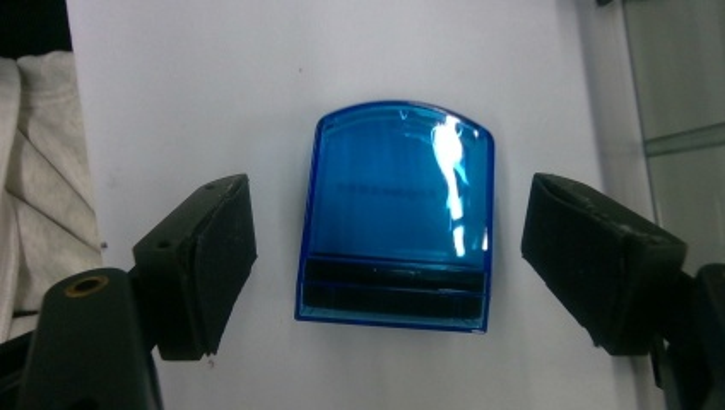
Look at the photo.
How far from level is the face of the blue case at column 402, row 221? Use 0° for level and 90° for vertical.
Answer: 2 deg
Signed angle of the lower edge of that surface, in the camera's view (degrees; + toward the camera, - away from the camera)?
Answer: 0
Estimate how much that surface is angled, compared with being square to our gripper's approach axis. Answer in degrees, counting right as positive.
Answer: 2
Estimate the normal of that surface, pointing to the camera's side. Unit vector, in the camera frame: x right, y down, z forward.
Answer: x=0.03, y=-0.03, z=-1.00
